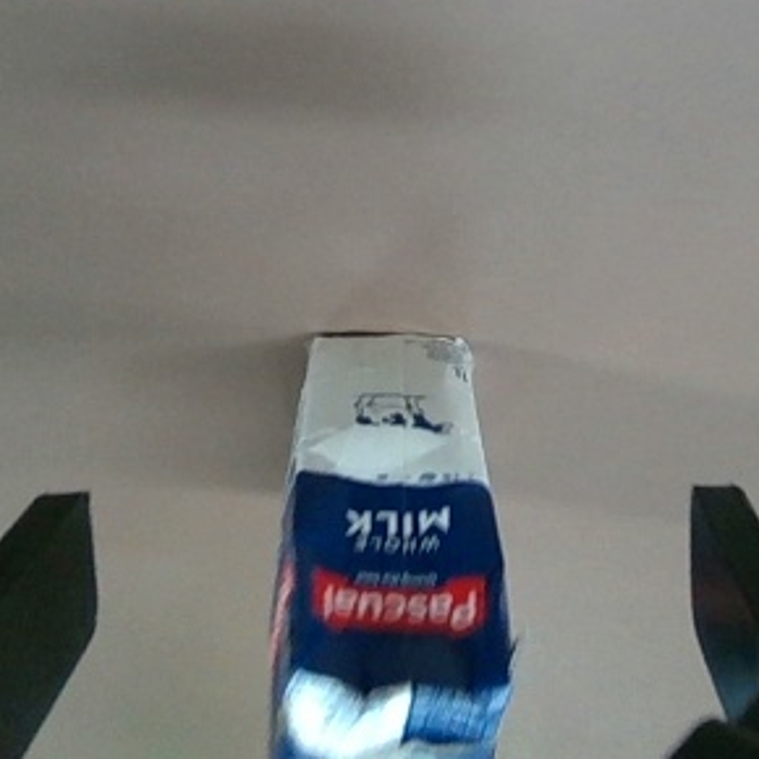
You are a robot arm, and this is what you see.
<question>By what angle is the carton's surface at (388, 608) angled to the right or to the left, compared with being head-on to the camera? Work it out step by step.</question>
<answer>Normal (right, down, forward): (0.01, -0.80, -0.60)
Result: 0°.</answer>
